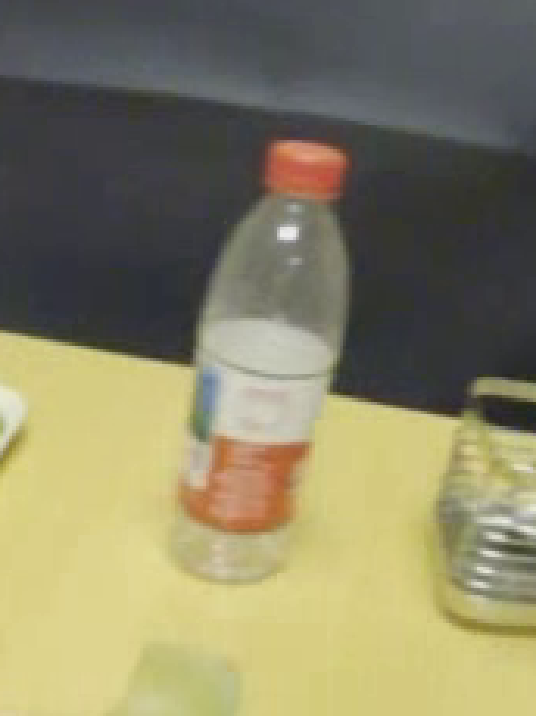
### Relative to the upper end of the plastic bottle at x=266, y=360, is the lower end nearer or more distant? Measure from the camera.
More distant

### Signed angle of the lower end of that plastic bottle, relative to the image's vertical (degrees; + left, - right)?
13

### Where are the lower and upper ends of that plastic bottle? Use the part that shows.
x=217, y=579 and x=314, y=142

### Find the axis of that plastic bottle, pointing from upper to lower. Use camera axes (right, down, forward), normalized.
[-0.18, 0.94, 0.30]

